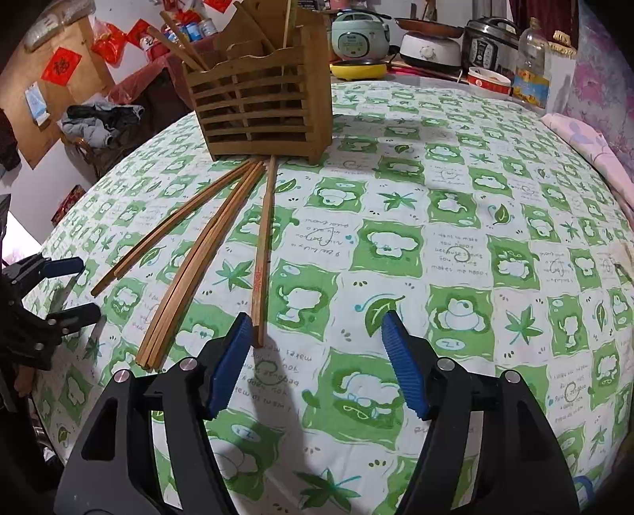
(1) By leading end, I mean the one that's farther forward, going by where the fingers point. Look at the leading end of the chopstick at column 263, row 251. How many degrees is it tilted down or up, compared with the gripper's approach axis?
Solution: 36 degrees up
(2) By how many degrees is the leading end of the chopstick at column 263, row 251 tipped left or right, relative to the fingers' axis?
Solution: 5 degrees left
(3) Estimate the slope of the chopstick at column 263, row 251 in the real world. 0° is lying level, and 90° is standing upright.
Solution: 0 degrees
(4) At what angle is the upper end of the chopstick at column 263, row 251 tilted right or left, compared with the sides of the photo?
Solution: 5 degrees right
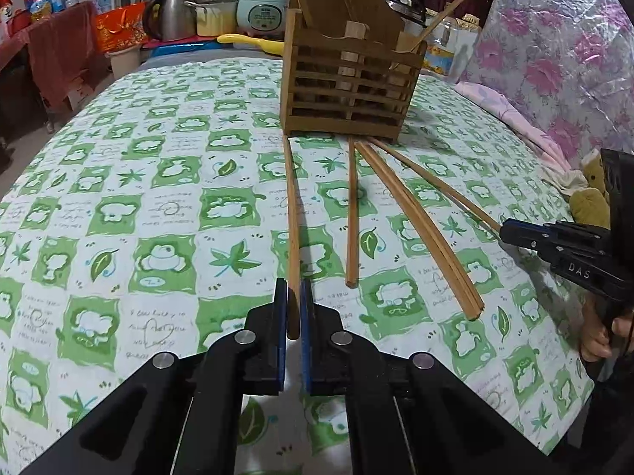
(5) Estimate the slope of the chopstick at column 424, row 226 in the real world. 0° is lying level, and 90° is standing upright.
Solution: 1 degree
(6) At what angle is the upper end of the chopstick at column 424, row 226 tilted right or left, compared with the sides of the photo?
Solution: 34 degrees left
